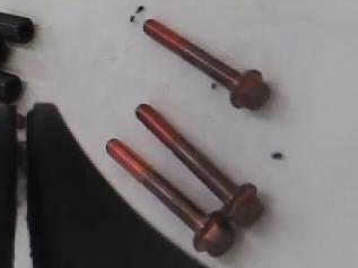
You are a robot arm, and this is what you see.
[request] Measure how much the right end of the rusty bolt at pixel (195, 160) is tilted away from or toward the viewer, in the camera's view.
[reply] toward by 24°
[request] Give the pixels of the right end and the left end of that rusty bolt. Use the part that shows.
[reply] (257, 220) and (138, 106)
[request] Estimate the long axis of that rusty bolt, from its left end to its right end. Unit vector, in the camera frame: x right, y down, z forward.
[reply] (0.66, 0.61, -0.45)
